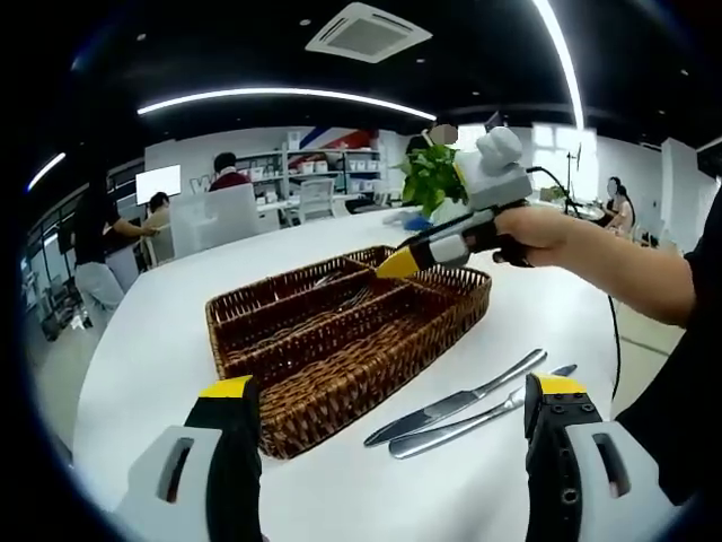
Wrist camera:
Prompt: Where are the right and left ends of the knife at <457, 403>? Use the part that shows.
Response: <545, 351> and <362, 439>

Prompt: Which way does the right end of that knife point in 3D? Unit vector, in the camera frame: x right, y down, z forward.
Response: (0.96, -0.17, 0.23)

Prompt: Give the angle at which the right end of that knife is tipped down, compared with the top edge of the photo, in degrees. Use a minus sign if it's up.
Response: -26

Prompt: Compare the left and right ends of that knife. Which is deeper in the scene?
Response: Right

